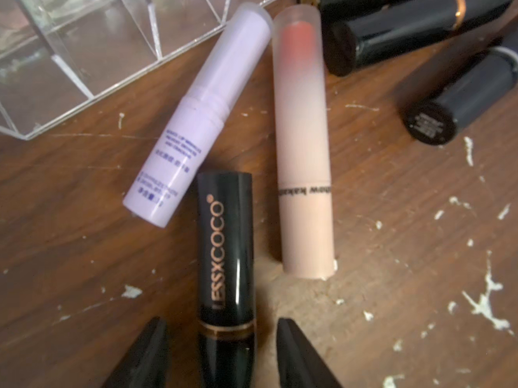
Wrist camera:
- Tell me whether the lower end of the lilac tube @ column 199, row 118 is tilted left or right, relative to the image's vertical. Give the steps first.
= Ends: lower column 142, row 218; upper column 261, row 7
Result: left
